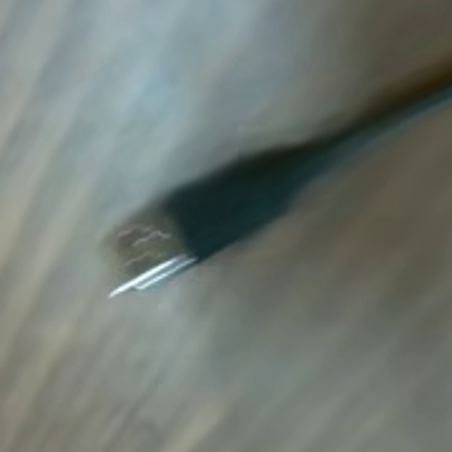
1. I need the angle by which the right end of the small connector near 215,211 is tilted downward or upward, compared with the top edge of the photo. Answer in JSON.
{"direction": "up", "degrees": 27}
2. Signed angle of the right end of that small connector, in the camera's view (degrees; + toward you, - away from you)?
13
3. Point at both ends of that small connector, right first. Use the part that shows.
331,152 and 101,270
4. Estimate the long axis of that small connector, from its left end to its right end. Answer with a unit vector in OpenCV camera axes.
x=0.87, y=-0.44, z=-0.22
